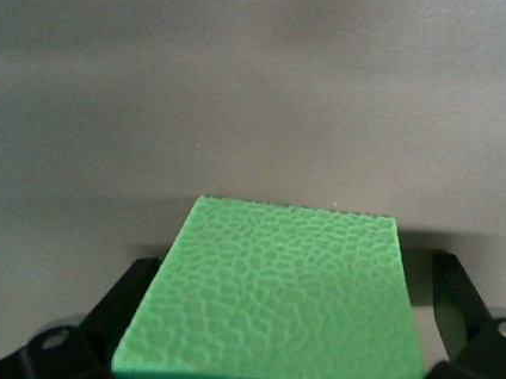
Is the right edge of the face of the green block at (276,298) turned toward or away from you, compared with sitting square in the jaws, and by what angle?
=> away by 7 degrees
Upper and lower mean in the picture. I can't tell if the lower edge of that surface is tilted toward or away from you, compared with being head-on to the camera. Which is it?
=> toward
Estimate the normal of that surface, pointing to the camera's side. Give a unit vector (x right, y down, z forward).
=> (0.04, -0.81, -0.59)
